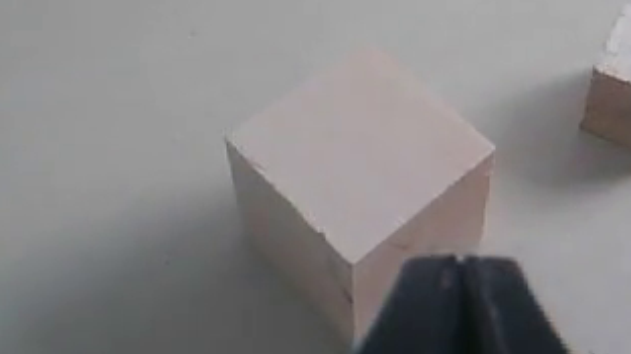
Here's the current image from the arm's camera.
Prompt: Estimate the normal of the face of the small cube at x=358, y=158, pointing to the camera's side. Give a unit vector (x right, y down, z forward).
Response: (-0.05, -0.56, -0.83)

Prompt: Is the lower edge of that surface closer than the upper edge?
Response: Yes

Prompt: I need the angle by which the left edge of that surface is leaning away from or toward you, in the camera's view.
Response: Away from me by 1 degree

